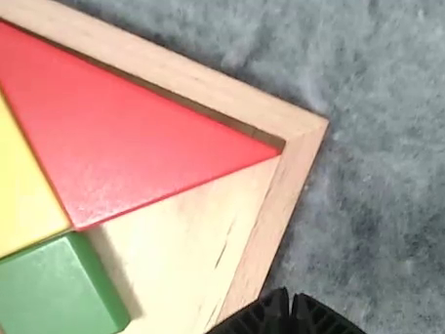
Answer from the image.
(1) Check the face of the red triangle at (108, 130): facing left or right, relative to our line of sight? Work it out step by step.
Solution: Normal (right, down, forward): [-0.18, 0.02, -0.98]
Result: left
